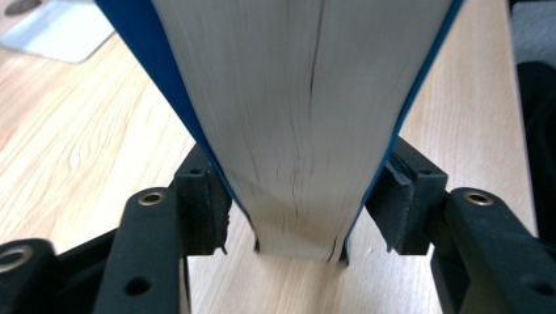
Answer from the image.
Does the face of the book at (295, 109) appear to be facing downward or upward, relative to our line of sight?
Down.
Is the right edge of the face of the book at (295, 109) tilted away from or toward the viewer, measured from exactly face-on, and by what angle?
3 deg toward.
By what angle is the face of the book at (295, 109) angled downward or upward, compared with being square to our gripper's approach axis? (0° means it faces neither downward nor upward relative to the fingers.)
32 deg down.
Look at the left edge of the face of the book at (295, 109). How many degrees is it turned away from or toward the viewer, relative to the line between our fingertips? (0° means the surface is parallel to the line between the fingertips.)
5 deg away.
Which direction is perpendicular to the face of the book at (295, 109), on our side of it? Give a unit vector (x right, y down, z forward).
(-0.09, 0.76, -0.64)
